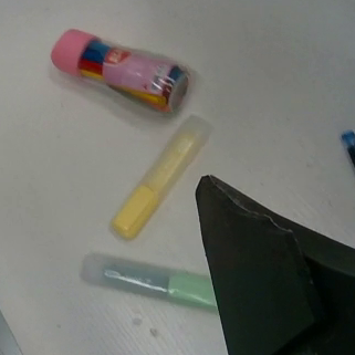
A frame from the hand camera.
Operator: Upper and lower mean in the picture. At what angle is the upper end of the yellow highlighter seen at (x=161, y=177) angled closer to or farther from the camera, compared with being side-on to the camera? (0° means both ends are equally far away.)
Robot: farther by 9 deg
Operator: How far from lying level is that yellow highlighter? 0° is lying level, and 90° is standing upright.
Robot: 7 deg
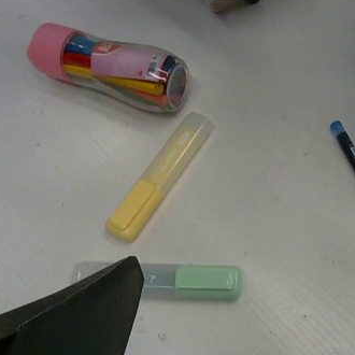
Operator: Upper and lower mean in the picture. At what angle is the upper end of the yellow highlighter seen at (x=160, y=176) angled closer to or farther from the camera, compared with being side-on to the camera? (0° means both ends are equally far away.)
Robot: farther by 24 deg
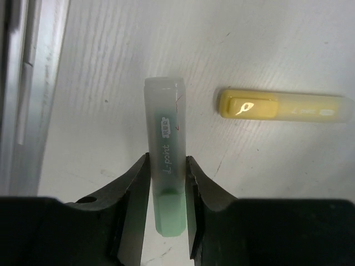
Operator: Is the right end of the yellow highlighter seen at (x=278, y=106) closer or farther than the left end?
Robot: farther
